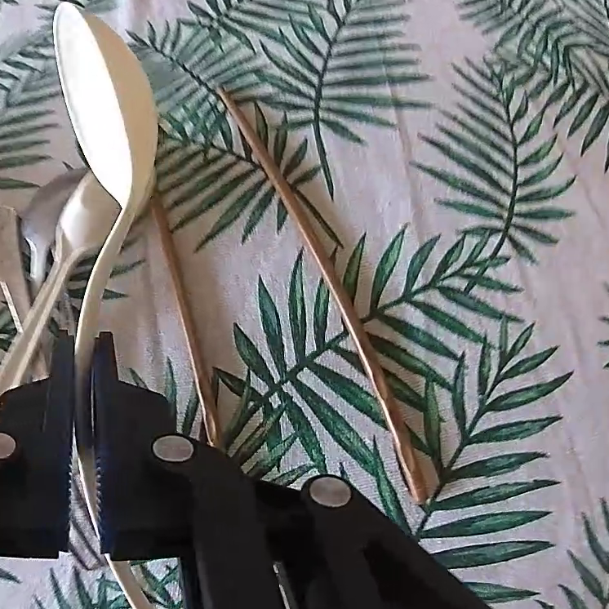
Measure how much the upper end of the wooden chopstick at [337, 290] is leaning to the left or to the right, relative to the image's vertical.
26 degrees left

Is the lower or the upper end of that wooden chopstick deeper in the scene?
upper

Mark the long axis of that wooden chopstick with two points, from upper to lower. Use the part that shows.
[219, 87] and [425, 503]

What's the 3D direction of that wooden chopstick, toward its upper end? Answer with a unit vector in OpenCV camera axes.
[-0.42, -0.85, 0.31]

